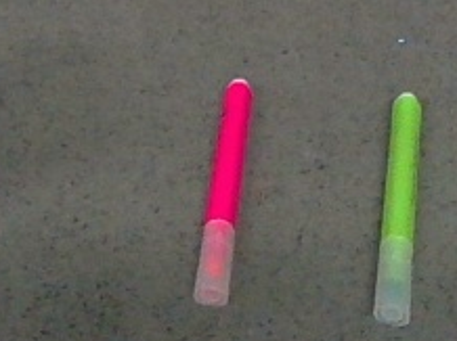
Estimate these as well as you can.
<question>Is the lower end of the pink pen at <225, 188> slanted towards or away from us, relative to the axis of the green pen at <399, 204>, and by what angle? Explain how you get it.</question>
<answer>Ends: lower <209, 305>; upper <241, 80>
Axis, upper to lower (right, down, forward): (-0.12, 0.78, -0.62)
Other ends: lower <390, 324>; upper <407, 92>
Other axis, upper to lower: (-0.23, 0.75, -0.62)
Result: 0 degrees</answer>
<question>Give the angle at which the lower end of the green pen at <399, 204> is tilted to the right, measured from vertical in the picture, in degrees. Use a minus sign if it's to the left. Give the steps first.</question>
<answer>Ends: lower <390, 324>; upper <407, 92>
Result: -4</answer>
